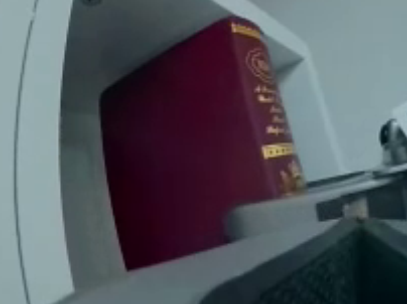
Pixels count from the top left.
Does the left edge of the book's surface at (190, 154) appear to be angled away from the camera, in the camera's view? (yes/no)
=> Yes.
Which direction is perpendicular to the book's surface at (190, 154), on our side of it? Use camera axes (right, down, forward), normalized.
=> [-0.71, -0.06, -0.70]
